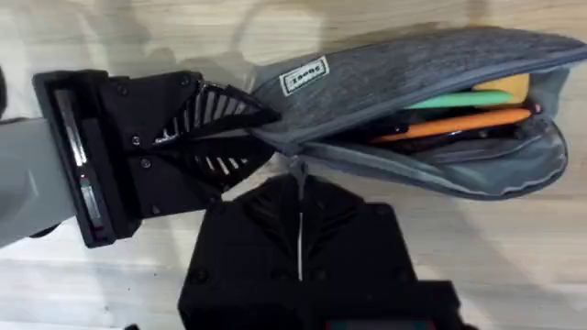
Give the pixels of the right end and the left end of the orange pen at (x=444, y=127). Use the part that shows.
(x=531, y=111) and (x=370, y=140)
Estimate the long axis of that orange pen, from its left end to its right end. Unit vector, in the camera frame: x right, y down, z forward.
(0.97, -0.17, -0.14)
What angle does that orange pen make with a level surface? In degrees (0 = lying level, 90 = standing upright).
0 degrees.
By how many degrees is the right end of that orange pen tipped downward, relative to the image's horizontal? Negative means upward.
-10
